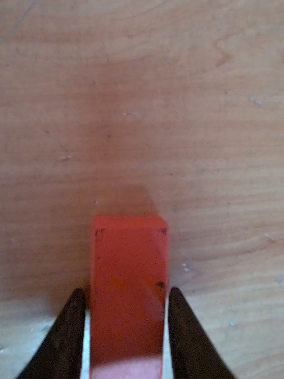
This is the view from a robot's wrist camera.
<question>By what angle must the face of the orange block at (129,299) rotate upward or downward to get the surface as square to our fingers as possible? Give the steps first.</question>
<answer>Normal (right, down, forward): [0.16, 0.11, -0.98]
Fingers: [-0.06, -0.51, 0.86]
Result: turn it 24 degrees down</answer>
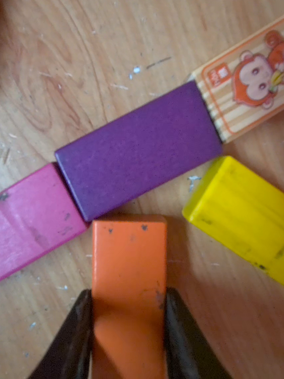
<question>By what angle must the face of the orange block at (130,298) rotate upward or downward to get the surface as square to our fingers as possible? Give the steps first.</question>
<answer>Normal (right, down, forward): [0.07, 0.04, -1.00]
Fingers: [-0.04, -0.50, 0.86]
Result: turn it 28 degrees down</answer>
